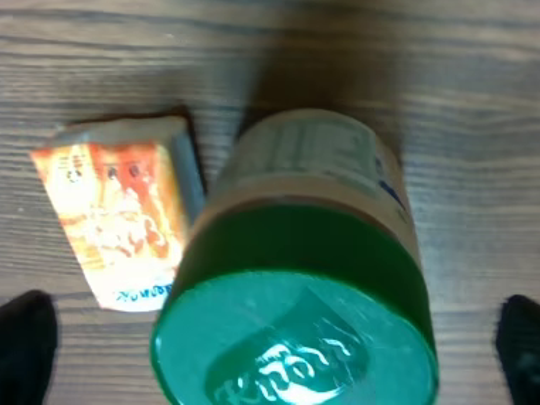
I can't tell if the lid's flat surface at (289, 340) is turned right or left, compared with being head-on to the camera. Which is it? Left
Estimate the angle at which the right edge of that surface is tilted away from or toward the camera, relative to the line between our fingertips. Toward by 7 deg
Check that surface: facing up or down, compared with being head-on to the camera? Down
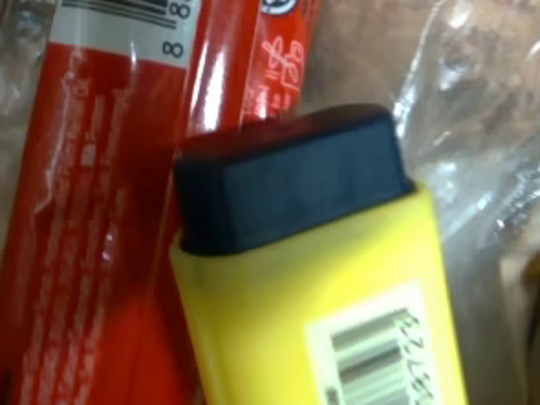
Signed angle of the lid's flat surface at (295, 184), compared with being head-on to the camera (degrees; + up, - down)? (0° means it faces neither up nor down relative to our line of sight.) -3
